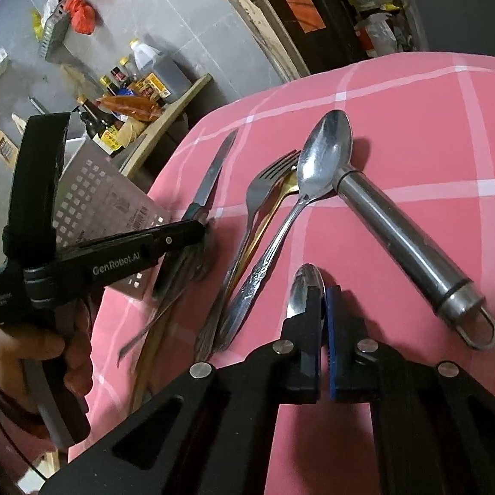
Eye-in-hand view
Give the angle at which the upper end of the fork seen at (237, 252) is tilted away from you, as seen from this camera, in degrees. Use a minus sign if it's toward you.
3
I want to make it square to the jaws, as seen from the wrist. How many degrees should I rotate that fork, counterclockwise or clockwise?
turn it 21° CCW
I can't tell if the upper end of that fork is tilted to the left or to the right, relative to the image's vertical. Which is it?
right
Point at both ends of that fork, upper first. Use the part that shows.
(283, 144) and (200, 362)
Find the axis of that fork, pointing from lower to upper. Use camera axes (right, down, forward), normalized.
x=0.36, y=-0.93, z=0.07
